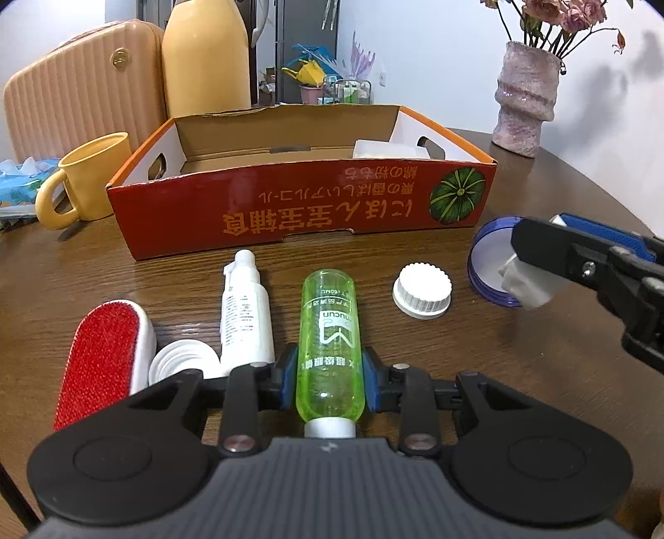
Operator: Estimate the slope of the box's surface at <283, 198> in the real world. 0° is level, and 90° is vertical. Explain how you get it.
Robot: Normal (right, down, forward): [0.22, 0.69, -0.69]
Up: [0.05, -0.75, -0.66]
Result: 87 degrees
